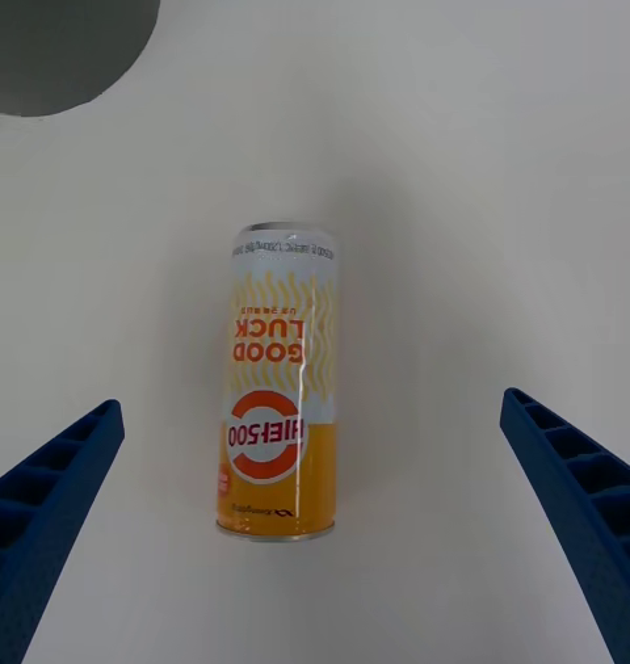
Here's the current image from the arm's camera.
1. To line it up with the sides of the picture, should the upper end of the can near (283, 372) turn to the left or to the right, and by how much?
Turn it 3° left
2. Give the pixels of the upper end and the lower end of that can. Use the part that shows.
(291, 222) and (273, 540)
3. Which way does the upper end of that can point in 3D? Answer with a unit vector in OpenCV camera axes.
(0.04, -0.99, 0.10)
